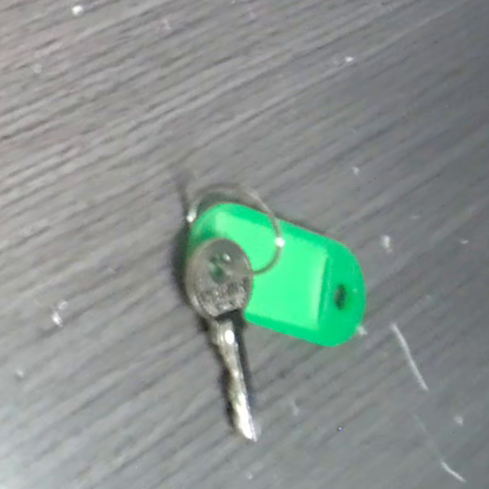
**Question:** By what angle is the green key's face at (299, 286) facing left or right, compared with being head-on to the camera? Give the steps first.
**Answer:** Normal (right, down, forward): [0.80, 0.08, -0.59]
Result: 57° right.

